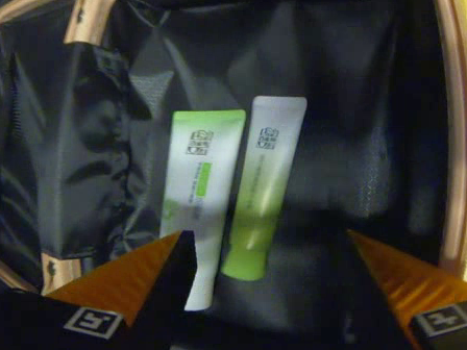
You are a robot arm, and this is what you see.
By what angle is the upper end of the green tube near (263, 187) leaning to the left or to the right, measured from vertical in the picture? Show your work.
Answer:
Ends: upper (284, 94); lower (240, 279)
Result: 13 deg right
